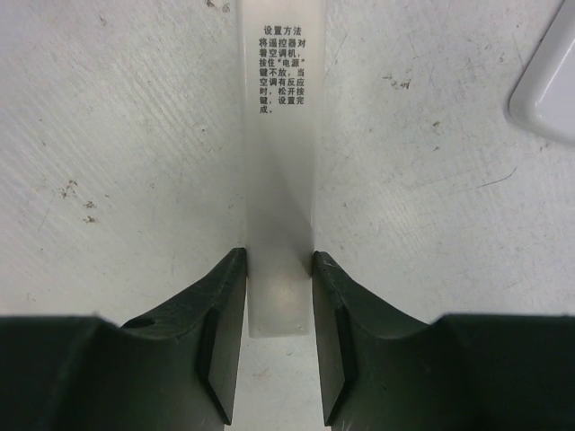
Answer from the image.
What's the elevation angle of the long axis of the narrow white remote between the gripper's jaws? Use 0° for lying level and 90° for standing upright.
1°

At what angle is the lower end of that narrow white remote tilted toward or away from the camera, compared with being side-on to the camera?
away from the camera by 23°

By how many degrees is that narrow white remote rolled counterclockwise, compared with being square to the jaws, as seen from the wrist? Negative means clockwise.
0

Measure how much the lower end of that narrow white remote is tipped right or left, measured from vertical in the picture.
0°

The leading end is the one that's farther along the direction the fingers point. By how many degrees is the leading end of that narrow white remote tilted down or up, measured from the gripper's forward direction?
up by 65°

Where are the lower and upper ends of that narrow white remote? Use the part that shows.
x=281, y=337 and x=280, y=0

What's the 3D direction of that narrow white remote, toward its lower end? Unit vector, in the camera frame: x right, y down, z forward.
[0.00, 0.91, 0.42]

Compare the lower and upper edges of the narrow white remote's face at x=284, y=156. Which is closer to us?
the upper edge

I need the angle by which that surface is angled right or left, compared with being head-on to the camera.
right by 5°

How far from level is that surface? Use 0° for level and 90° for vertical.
1°

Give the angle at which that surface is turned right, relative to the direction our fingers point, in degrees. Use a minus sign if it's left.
6

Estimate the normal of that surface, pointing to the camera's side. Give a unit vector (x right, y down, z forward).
[0.10, 0.43, -0.90]

